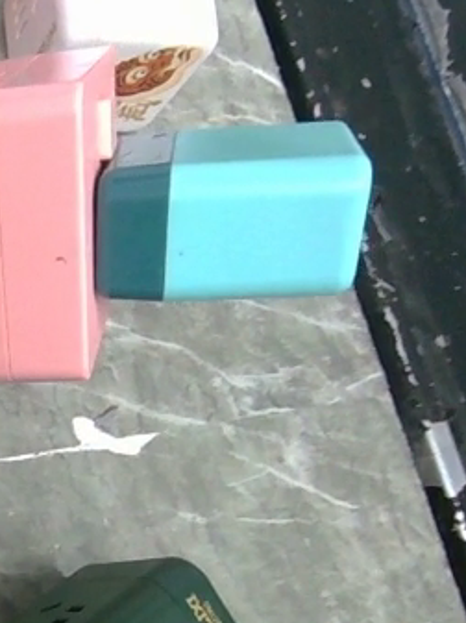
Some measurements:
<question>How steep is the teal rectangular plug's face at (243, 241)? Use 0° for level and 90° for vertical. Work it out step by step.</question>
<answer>Normal (right, down, forward): x=0.12, y=0.30, z=-0.95
Up: x=0.56, y=-0.35, z=-0.75
Result: 47 degrees</answer>
